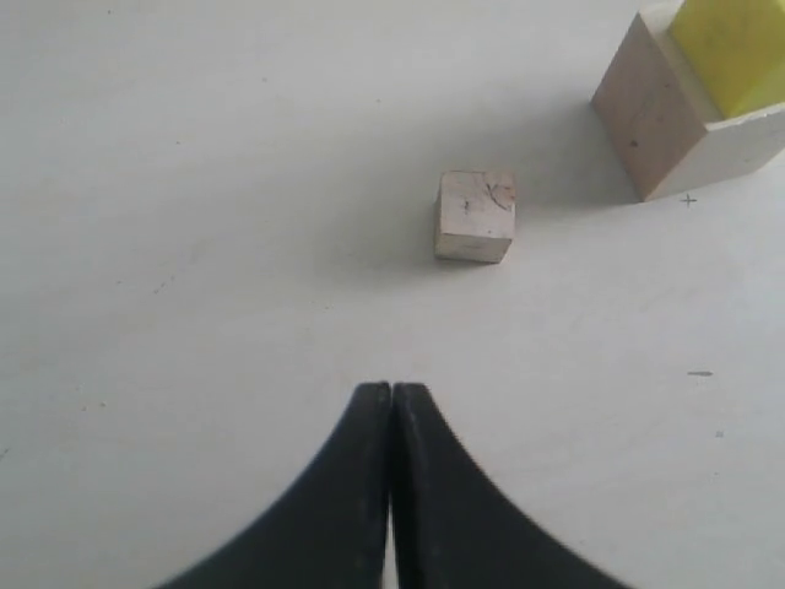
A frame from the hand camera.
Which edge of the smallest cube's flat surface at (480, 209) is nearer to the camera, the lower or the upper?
the lower edge
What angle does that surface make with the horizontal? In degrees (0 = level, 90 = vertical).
1 degree
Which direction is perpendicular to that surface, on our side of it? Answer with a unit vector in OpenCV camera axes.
[0.01, -0.28, -0.96]
